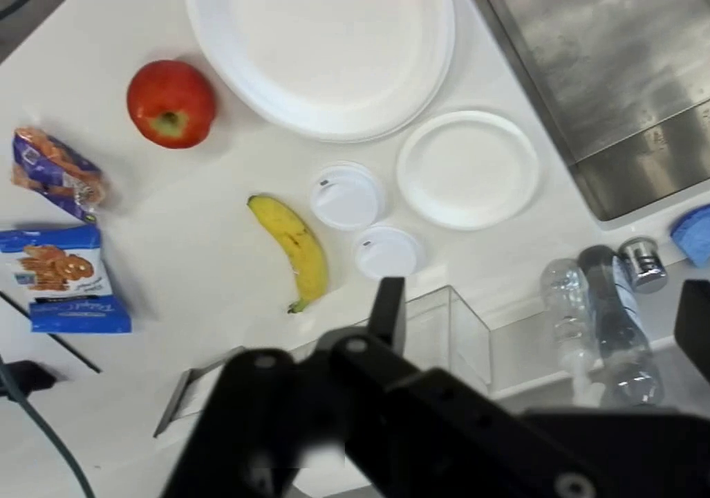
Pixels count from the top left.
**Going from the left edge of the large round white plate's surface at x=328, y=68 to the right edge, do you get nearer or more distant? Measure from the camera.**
Nearer

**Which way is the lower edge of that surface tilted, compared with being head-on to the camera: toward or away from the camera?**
Away

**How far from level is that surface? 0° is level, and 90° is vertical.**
1 deg

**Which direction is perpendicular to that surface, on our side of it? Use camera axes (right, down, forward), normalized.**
x=-0.15, y=0.65, z=-0.74

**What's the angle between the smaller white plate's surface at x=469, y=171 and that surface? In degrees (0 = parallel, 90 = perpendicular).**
1 deg

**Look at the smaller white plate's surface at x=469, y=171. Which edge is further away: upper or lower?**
Lower

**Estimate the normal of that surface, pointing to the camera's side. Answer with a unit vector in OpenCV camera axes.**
x=-0.17, y=0.66, z=-0.73

